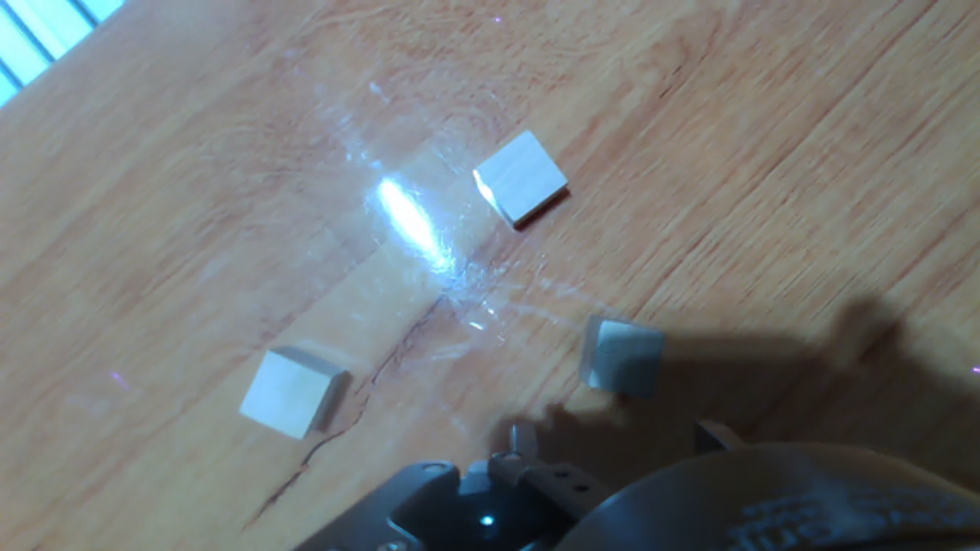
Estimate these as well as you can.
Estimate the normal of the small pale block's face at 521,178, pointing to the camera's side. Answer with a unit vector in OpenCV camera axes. (-0.04, 0.01, -1.00)
